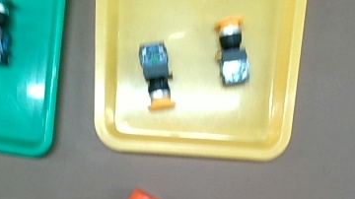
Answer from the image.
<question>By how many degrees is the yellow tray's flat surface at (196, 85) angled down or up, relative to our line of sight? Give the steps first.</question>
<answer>Normal (right, down, forward): x=0.02, y=-0.13, z=-0.99
Result: Up by 9°.</answer>
